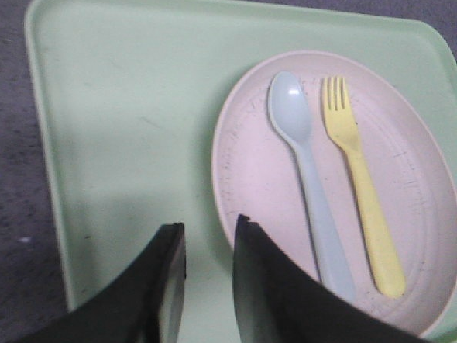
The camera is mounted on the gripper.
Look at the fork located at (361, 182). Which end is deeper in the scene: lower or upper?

Upper.

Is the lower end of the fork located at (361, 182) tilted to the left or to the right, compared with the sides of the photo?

Right.

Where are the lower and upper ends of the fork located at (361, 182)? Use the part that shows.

(396, 297) and (329, 77)

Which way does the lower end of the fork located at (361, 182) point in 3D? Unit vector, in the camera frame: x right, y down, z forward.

[0.19, 0.95, -0.26]

